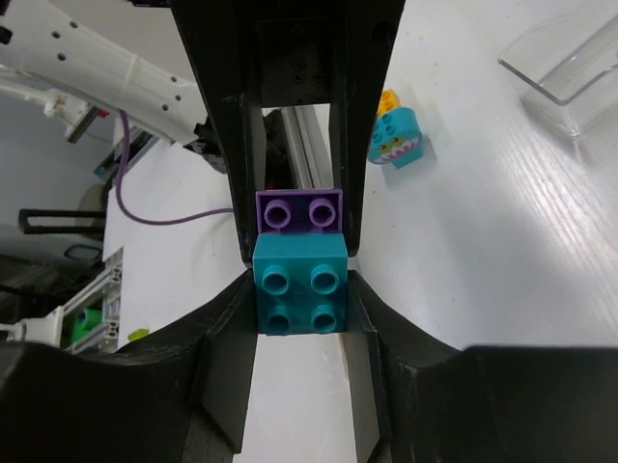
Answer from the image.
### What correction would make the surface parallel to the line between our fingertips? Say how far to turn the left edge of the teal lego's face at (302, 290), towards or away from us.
turn it 4° away from us

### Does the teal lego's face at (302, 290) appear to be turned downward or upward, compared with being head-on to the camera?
down

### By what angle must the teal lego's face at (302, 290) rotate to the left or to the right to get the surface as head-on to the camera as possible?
turn it 1° left

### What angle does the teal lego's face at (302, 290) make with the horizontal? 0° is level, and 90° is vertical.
56°

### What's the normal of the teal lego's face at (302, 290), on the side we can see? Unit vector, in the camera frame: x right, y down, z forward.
[0.03, 0.35, -0.94]

